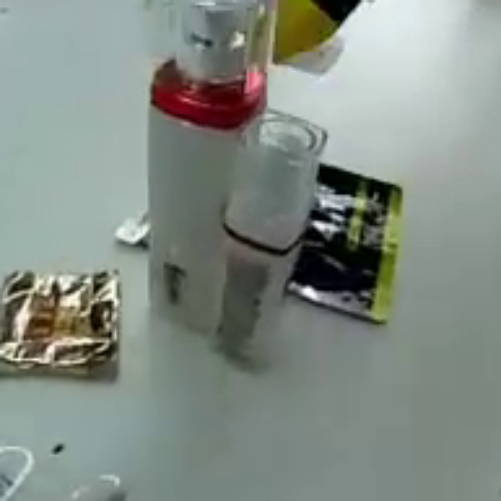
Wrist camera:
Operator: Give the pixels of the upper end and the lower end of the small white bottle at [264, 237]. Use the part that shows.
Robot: [287, 115] and [237, 360]
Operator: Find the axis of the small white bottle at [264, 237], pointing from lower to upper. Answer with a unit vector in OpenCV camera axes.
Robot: x=0.14, y=-0.73, z=-0.67
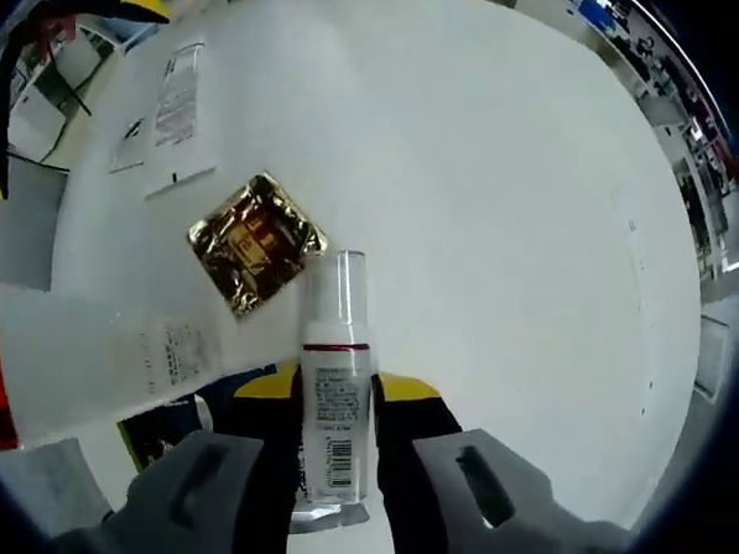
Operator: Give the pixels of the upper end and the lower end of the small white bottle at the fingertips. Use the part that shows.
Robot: [336, 251] and [335, 502]
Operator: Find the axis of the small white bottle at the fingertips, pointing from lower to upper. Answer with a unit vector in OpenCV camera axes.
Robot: x=-0.03, y=-0.96, z=0.28
